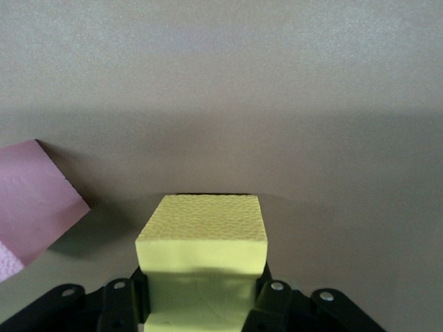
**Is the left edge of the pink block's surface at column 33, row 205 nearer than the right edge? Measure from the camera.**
yes

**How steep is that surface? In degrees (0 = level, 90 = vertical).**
90°

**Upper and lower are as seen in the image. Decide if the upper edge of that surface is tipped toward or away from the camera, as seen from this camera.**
away from the camera

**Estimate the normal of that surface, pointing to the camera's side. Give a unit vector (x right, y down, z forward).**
x=0.86, y=-0.47, z=-0.18

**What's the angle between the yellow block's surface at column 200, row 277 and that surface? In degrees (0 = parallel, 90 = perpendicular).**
89°

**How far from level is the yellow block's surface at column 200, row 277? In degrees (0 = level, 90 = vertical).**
3°

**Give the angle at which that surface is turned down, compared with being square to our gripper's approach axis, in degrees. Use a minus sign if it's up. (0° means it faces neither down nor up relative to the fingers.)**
11

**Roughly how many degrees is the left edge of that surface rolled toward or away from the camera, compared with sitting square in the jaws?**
1° away from the camera

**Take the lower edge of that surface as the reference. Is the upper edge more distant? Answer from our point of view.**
no

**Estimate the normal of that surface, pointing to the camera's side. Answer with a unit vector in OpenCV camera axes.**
x=-0.03, y=0.26, z=-0.97

